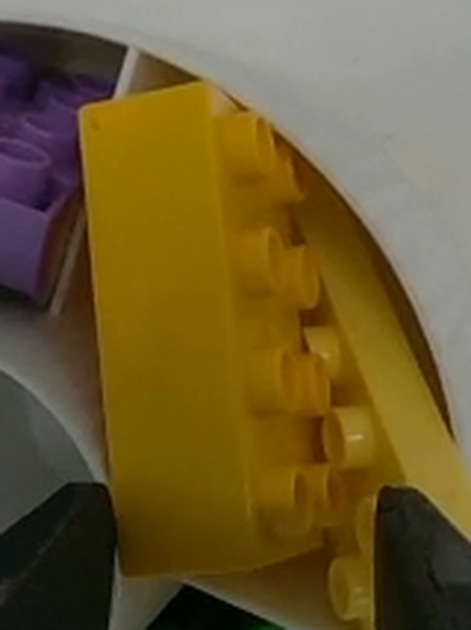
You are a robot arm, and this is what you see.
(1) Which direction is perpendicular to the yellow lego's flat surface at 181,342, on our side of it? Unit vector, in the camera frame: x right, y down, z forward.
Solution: (-0.24, -0.06, -0.97)
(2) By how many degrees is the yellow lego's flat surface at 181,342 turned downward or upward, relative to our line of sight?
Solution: up by 2 degrees
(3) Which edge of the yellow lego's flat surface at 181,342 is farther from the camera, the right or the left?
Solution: left
